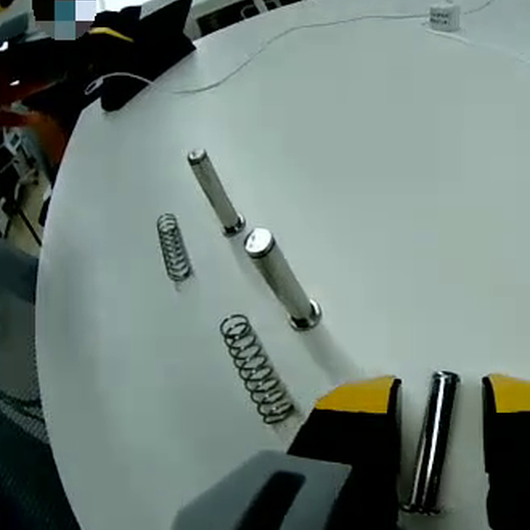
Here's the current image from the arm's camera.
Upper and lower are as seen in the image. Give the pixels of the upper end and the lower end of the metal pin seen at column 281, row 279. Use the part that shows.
column 251, row 230 and column 313, row 327
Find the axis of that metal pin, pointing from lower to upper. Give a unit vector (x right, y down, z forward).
[-0.37, -0.56, -0.74]
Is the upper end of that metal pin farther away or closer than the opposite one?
closer
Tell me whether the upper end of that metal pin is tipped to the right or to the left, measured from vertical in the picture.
to the left
